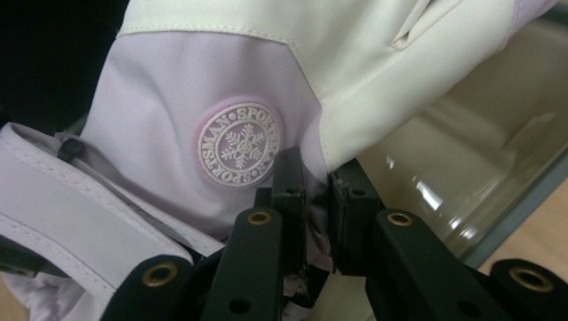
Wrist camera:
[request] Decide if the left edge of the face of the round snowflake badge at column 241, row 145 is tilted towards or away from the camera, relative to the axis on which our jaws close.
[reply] Towards the camera.
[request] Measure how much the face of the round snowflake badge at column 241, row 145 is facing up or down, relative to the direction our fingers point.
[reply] Down by 5°.
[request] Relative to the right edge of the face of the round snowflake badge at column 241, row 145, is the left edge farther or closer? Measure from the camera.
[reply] Closer.
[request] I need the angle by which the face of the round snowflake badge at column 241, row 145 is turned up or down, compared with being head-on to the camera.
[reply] Down by 19°.
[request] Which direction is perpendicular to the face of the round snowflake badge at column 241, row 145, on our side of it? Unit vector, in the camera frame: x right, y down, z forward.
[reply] x=0.29, y=0.37, z=-0.88
